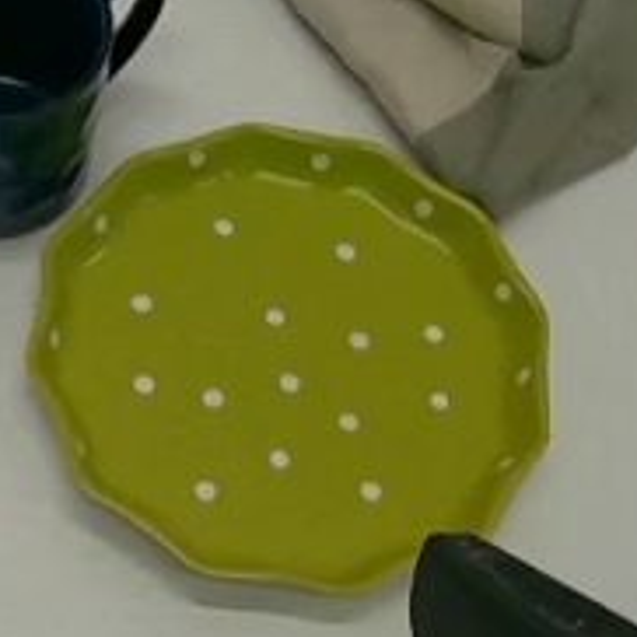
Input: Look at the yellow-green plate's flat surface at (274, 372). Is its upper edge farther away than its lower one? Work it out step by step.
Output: Normal (right, down, forward): [0.21, -0.48, -0.85]
Result: Yes.
